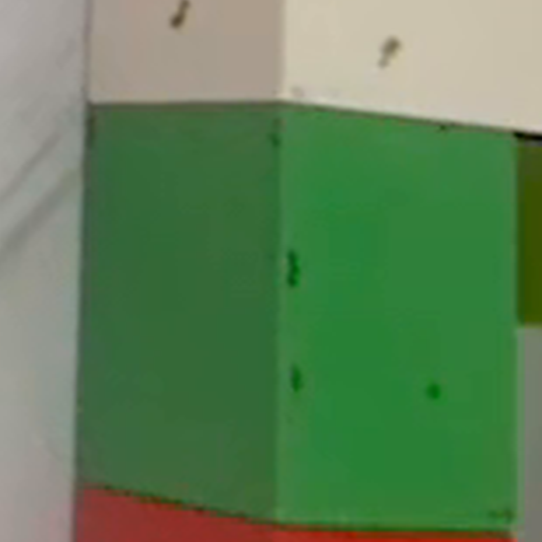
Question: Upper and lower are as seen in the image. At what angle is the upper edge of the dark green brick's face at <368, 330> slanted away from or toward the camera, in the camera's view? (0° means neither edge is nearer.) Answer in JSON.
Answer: {"direction": "toward", "degrees": 2}

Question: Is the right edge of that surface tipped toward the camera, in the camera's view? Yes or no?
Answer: no

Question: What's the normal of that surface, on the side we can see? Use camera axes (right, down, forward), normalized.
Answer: x=0.62, y=0.01, z=-0.78

